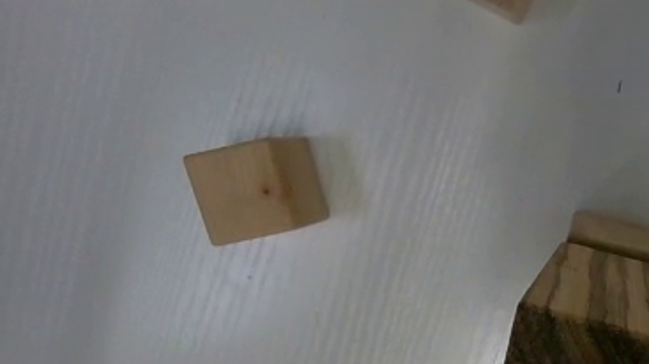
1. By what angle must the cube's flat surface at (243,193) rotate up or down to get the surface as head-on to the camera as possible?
turn it up by 6 degrees
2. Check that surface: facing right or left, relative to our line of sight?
left
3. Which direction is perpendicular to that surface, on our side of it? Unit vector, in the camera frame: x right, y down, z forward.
x=-0.34, y=0.08, z=-0.94
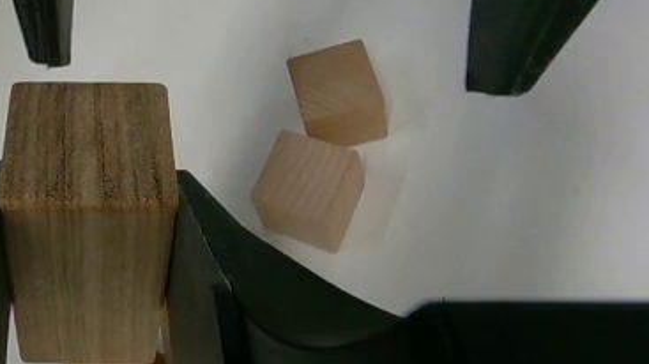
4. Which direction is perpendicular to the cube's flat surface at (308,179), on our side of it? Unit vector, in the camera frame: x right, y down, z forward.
x=-0.09, y=-0.40, z=-0.91
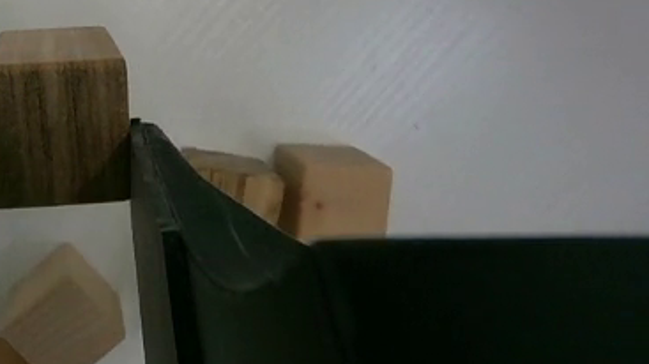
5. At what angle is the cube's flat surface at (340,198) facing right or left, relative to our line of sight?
right by 21 degrees
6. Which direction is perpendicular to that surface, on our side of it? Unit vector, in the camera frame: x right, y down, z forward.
x=0.33, y=0.23, z=-0.91
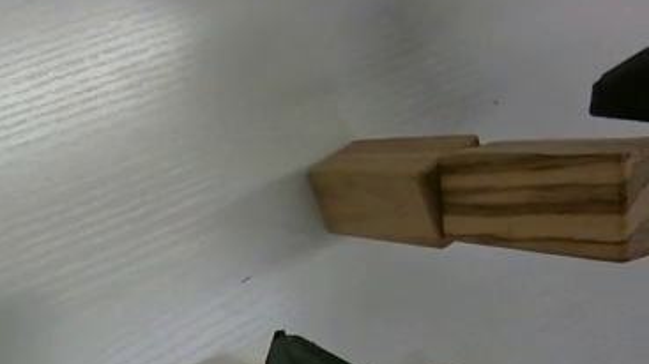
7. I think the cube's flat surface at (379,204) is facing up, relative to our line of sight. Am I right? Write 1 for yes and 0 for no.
0
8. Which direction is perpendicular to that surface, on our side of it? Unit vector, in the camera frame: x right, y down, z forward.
x=-0.73, y=0.42, z=-0.55
